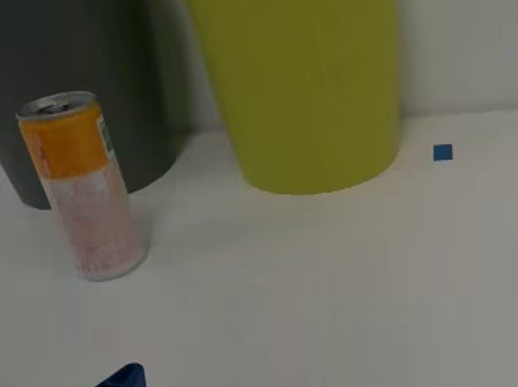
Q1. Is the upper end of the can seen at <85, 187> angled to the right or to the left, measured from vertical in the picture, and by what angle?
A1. To the left by 21 degrees.

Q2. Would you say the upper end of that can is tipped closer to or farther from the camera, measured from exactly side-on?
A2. Closer to the camera.

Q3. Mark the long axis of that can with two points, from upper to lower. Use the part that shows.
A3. <51, 95> and <119, 275>

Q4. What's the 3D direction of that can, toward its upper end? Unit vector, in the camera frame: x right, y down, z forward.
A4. (-0.19, -0.87, -0.45)

